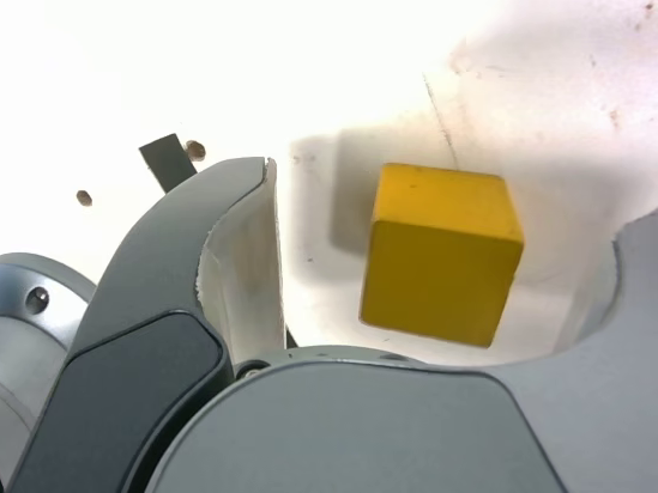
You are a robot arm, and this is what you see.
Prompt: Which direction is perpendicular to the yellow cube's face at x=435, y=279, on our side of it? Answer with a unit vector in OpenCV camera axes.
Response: [-0.18, 0.52, -0.84]

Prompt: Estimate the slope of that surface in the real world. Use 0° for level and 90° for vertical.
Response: 2 degrees.

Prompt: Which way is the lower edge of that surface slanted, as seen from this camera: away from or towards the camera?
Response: Away.

